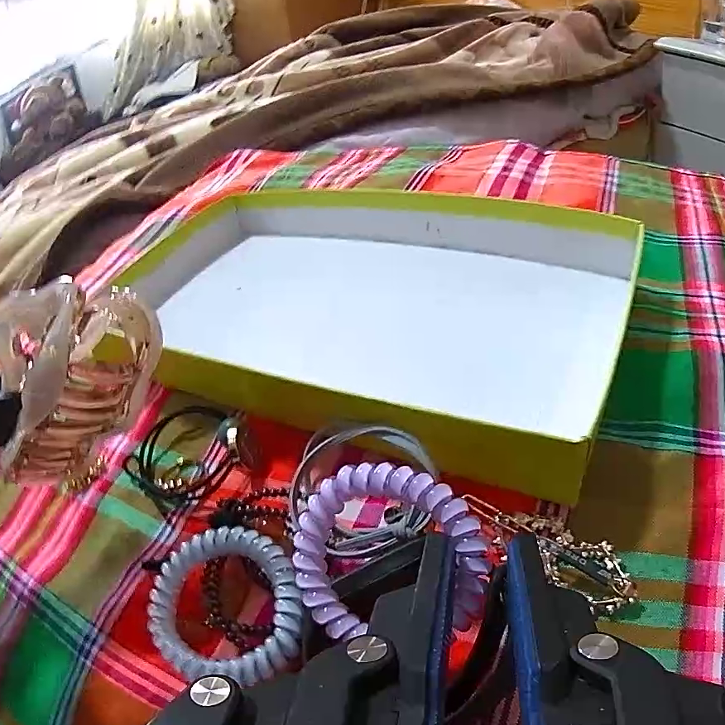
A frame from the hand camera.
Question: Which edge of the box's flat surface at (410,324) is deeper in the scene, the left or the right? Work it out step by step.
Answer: Normal (right, down, forward): x=-0.21, y=-0.74, z=-0.64
Result: Left

